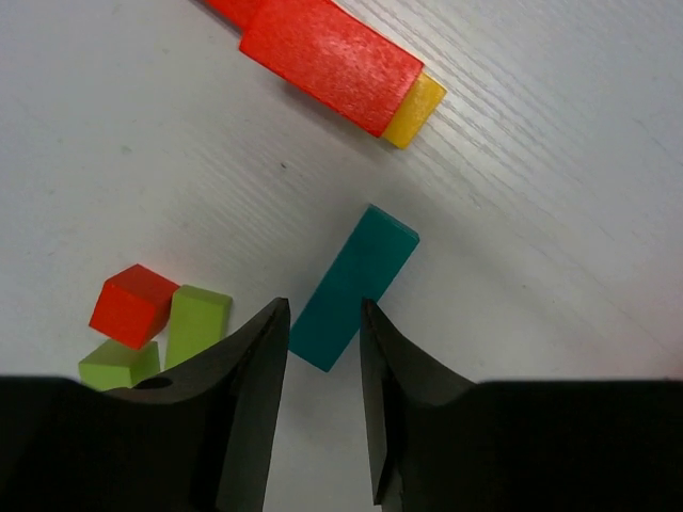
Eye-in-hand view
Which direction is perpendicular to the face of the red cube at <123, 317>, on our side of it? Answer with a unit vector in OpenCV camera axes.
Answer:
x=-0.07, y=0.25, z=-0.97
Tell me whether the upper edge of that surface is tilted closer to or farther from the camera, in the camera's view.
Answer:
Closer.
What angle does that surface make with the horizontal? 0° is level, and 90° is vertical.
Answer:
2 deg.
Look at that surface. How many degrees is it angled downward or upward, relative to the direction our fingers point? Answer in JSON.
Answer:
{"direction": "up", "degrees": 36}
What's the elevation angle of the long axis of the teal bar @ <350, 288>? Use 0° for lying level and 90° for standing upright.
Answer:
1 deg.
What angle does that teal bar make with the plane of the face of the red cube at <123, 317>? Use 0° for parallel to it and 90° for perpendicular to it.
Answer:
3 deg.
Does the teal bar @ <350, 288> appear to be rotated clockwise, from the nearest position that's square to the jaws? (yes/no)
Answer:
Yes.
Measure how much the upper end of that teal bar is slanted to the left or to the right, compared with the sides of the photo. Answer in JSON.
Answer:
{"direction": "right", "degrees": 34}
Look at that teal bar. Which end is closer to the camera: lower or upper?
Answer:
The upper end.
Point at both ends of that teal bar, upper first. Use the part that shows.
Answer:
<396, 219> and <302, 358>
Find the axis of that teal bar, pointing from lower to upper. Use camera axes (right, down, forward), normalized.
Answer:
x=0.52, y=-0.80, z=-0.29
